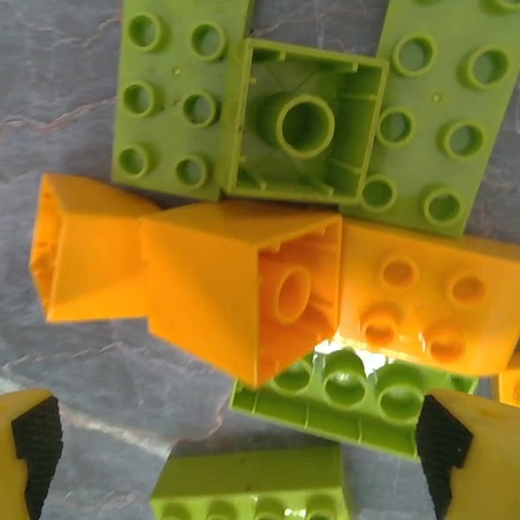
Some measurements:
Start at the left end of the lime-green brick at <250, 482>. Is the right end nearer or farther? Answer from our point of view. nearer
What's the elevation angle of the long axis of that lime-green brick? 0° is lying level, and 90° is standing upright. 1 degree
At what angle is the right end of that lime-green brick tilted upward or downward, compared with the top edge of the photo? up by 3 degrees
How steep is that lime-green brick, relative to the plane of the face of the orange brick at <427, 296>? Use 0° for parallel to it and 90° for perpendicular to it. 5 degrees
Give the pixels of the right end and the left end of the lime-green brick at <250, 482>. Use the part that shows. <349, 477> and <151, 487>
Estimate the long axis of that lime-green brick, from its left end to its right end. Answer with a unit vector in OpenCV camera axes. (0.96, -0.18, -0.22)
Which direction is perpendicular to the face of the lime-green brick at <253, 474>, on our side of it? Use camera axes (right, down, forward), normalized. (-0.26, -0.91, -0.31)
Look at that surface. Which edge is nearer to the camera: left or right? right
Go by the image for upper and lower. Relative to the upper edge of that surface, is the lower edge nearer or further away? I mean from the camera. nearer
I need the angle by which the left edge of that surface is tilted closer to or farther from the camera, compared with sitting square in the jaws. farther by 16 degrees
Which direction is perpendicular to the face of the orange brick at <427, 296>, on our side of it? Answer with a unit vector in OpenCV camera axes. (-0.08, 0.29, -0.95)
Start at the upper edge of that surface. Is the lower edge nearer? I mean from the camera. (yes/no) no
